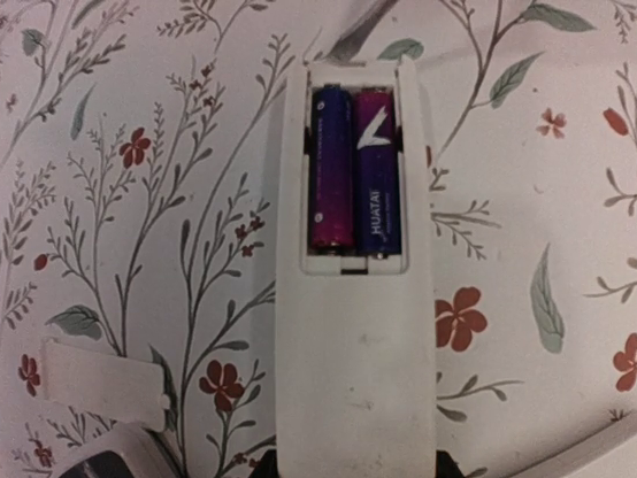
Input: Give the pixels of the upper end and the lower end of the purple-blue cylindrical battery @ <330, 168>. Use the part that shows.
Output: <332, 85> and <329, 252>
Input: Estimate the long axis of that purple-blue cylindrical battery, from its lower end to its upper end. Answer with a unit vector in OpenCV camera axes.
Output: x=0.02, y=-0.96, z=0.26
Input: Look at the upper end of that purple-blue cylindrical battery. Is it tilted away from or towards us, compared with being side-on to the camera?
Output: Away
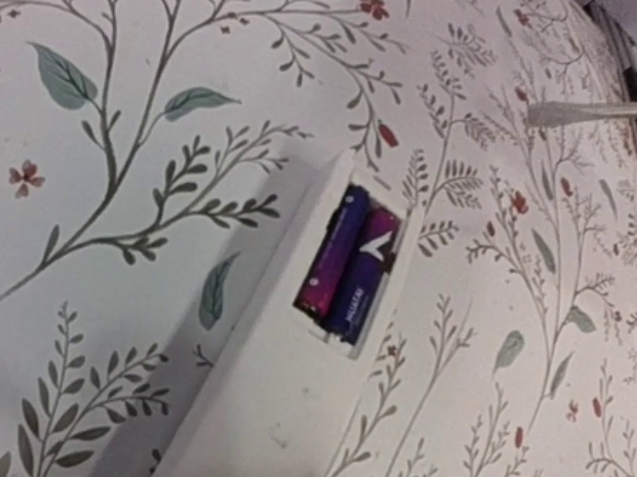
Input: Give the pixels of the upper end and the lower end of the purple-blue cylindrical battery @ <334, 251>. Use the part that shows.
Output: <361, 187> and <306, 315>
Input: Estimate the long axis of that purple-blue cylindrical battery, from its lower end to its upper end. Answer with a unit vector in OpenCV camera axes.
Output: x=0.35, y=-0.76, z=0.54
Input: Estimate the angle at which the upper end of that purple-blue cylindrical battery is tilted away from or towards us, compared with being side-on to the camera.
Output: Away by 33 degrees
